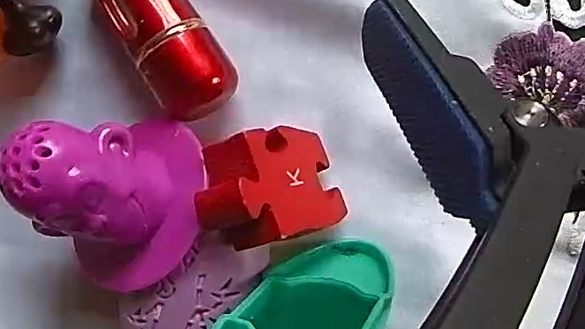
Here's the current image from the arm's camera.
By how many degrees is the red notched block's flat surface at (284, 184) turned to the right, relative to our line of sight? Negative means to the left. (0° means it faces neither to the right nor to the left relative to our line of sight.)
55
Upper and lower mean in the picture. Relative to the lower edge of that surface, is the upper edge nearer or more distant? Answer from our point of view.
more distant
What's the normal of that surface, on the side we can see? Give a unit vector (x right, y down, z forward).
[0.79, -0.31, -0.53]
